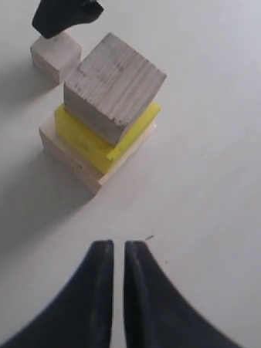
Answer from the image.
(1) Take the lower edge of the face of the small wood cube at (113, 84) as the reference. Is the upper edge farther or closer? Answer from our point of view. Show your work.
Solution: Normal (right, down, forward): [0.14, -0.19, -0.97]
Result: farther
